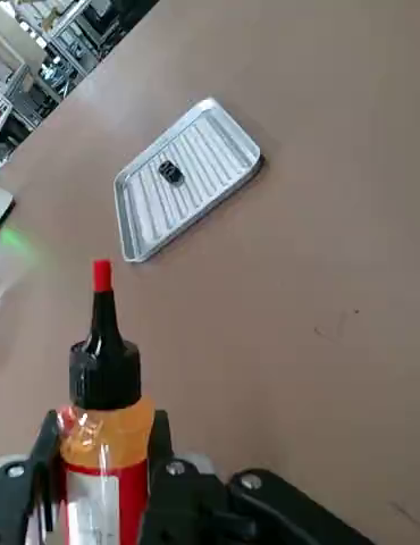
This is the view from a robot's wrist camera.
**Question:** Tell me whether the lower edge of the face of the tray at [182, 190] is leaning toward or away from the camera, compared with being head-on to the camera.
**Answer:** toward

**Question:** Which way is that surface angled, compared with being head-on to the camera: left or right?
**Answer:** left

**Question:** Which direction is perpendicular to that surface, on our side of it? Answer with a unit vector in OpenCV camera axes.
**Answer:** [-0.57, -0.57, -0.59]

